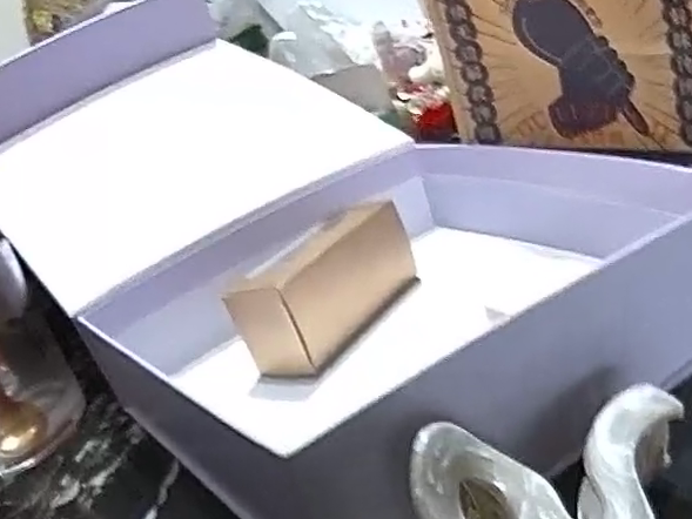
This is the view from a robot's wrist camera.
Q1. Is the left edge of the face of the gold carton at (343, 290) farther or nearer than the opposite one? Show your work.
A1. Normal (right, down, forward): [0.79, -0.09, -0.61]
Result: nearer

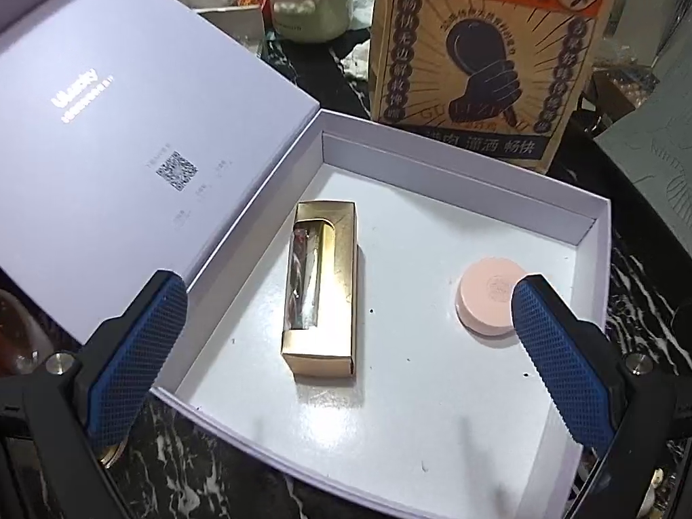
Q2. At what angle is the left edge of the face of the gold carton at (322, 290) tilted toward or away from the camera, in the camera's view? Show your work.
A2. Normal (right, down, forward): [-0.06, -0.49, -0.87]
Result: 7° away from the camera

